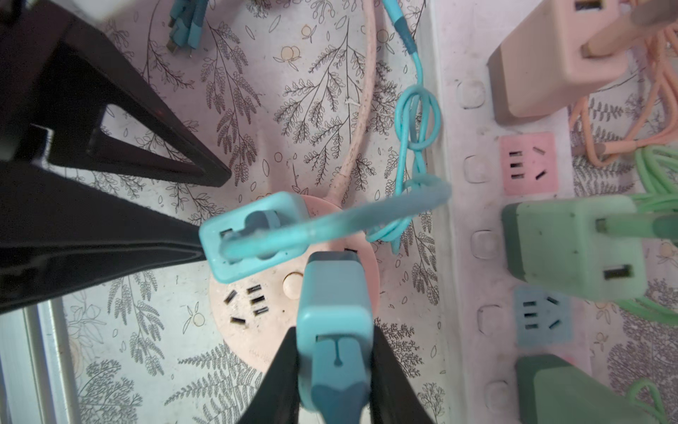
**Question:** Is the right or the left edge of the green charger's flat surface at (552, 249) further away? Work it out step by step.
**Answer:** Normal (right, down, forward): (-0.99, 0.08, -0.06)
Result: Left.

